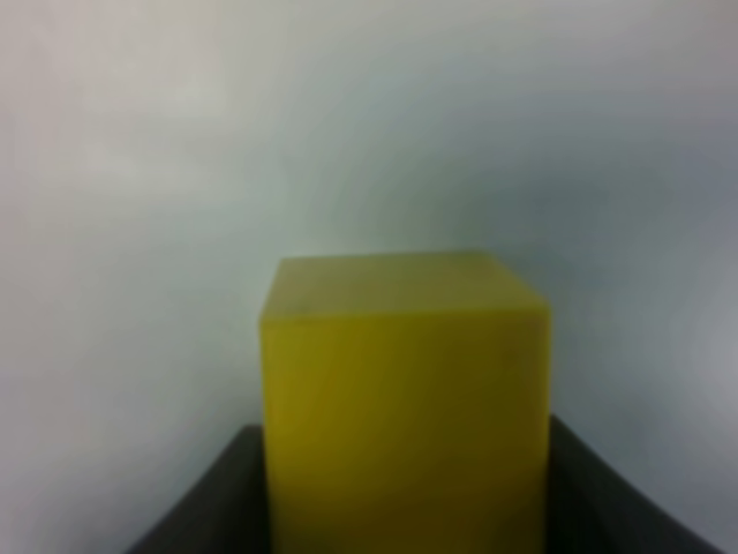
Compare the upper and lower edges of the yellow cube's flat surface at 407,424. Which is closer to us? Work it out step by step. Normal (right, down, forward): [0.08, 0.11, -0.99]
Result: upper
